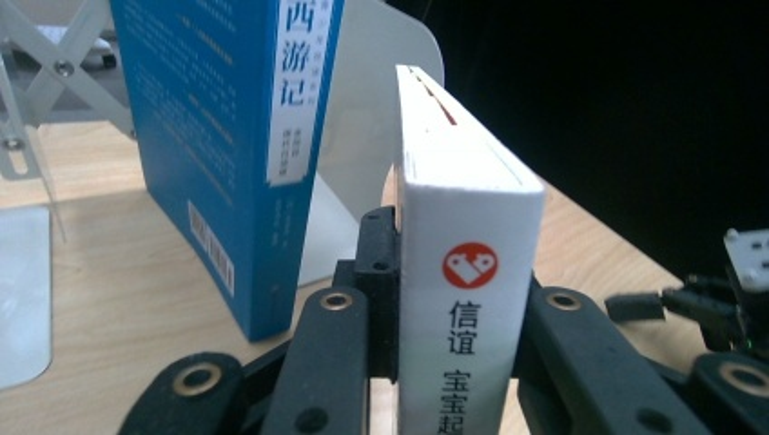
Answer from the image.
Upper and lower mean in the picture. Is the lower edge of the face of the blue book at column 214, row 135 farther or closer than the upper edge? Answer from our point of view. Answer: farther
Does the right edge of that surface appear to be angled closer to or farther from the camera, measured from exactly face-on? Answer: closer to the camera
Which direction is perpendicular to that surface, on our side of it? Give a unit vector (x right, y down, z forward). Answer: [-0.72, 0.29, -0.63]
